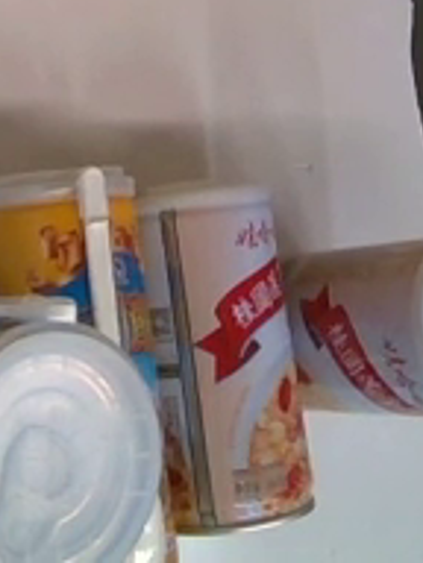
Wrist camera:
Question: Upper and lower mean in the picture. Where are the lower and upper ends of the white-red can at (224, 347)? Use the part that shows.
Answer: (244, 529) and (207, 183)

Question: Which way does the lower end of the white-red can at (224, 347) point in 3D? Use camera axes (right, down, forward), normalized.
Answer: [0.10, 0.99, 0.01]

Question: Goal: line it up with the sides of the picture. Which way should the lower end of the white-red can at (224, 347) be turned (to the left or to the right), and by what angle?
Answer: Turn it left by 6 degrees

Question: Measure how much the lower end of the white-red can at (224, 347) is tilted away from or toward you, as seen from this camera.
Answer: Away by 4 degrees

